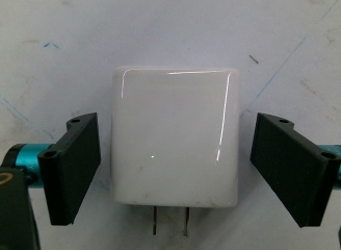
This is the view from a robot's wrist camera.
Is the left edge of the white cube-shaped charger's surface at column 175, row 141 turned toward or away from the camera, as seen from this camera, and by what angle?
2 deg toward the camera
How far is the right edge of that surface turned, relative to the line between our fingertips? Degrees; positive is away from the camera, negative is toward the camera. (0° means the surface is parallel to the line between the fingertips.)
-2
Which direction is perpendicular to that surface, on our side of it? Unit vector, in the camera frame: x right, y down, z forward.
(0.02, 0.01, -1.00)
